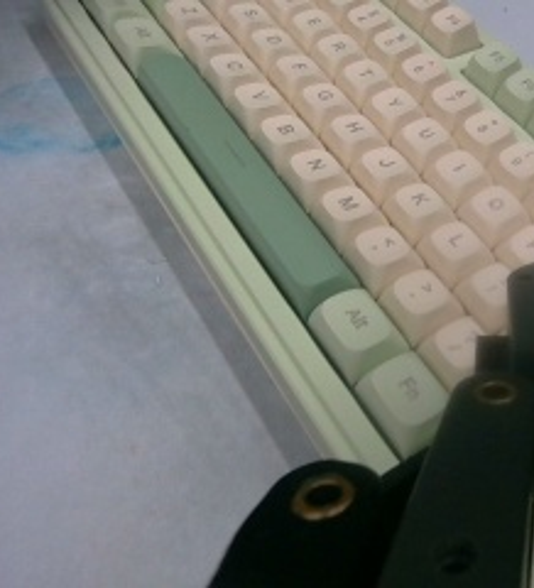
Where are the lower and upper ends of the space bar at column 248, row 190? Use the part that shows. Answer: column 331, row 302 and column 148, row 53
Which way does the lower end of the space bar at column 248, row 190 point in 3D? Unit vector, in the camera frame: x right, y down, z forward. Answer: [0.43, 0.69, -0.58]
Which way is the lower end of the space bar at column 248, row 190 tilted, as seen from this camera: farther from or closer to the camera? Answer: Closer
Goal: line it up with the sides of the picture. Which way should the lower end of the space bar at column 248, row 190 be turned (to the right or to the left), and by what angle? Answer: Turn it 36° left
